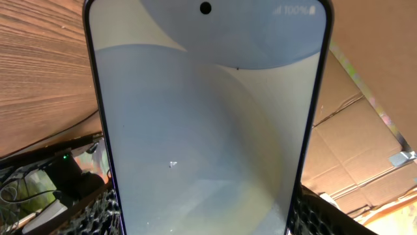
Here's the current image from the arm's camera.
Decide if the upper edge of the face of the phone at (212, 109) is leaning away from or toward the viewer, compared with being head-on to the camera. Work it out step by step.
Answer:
Normal (right, down, forward): [-0.03, 0.35, -0.94]
Result: Toward the viewer.
